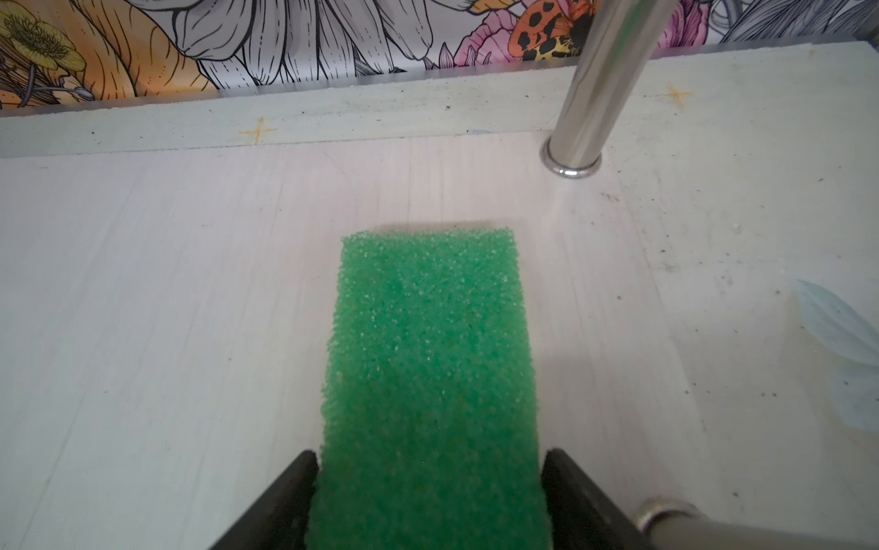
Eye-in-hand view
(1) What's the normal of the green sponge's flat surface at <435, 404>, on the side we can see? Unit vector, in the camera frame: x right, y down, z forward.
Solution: x=-0.02, y=-0.47, z=-0.88
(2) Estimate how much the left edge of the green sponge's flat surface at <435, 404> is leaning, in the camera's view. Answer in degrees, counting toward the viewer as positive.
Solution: -2
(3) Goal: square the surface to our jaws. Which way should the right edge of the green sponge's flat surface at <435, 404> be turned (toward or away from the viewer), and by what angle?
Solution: turn it 3 deg away from the viewer
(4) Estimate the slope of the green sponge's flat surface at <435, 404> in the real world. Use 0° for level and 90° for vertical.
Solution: 1 deg
